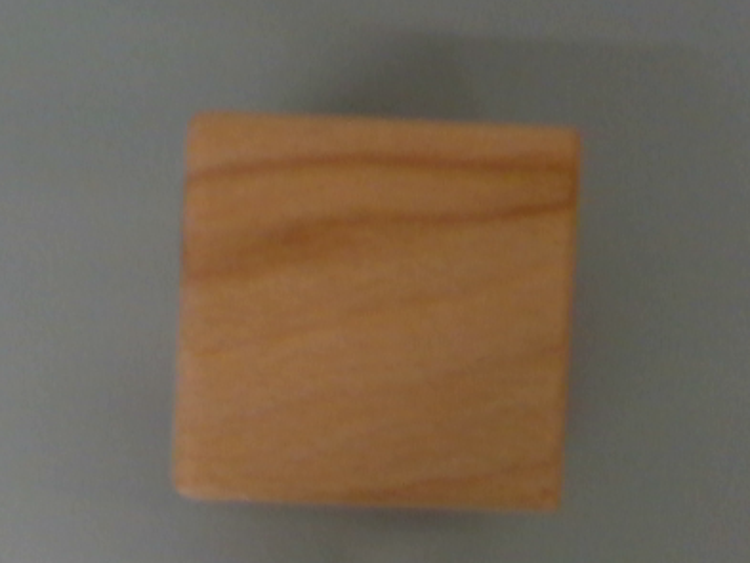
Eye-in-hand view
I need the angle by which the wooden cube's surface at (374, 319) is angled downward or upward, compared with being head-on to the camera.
upward by 2°
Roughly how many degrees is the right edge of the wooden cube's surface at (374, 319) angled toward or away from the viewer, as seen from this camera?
away from the viewer by 4°
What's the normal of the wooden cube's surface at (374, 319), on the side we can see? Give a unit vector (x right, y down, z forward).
x=0.06, y=-0.07, z=-1.00
